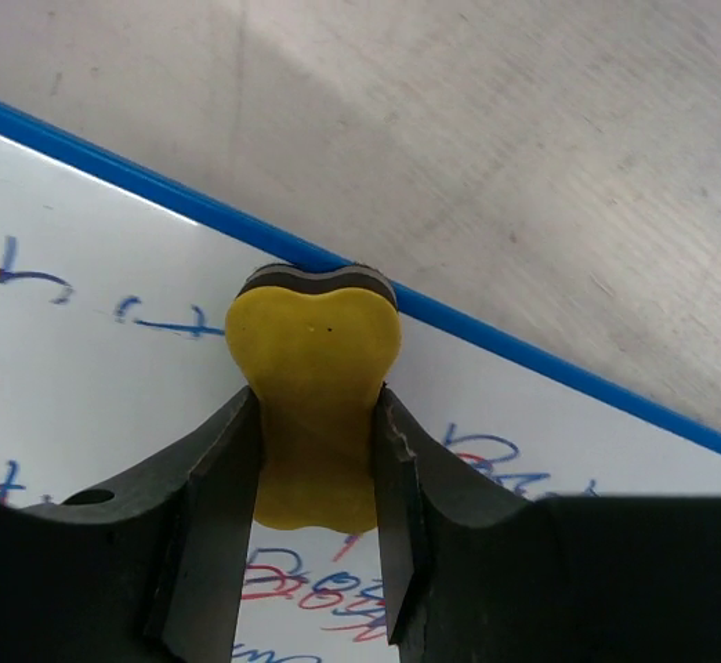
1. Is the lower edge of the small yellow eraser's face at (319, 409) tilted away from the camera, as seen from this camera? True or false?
true
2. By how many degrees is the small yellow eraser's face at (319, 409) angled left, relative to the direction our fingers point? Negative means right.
0
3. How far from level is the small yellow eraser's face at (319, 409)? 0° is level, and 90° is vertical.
24 deg
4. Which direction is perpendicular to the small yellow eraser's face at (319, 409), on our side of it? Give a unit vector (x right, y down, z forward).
(0.02, 0.47, -0.88)
